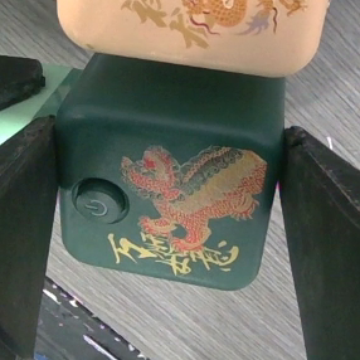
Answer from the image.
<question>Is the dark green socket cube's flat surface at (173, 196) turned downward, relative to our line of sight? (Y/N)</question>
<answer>Y</answer>
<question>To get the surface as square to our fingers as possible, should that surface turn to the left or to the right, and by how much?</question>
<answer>Turn it 11° right.</answer>
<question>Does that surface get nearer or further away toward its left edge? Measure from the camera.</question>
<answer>Further away.</answer>
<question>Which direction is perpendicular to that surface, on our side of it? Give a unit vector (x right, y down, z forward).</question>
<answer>[-0.18, 0.62, -0.76]</answer>
